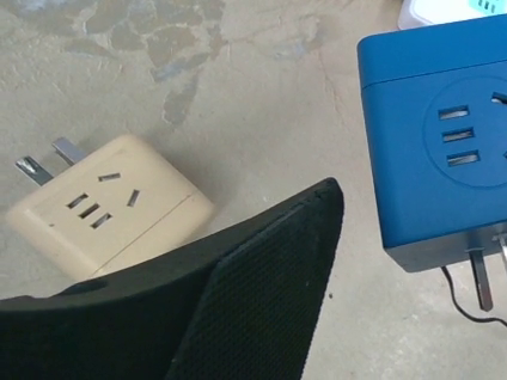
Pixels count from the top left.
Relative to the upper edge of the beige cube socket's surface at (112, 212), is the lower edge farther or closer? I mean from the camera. closer
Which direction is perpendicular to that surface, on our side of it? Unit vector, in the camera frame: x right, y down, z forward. [0.14, -0.19, -0.97]
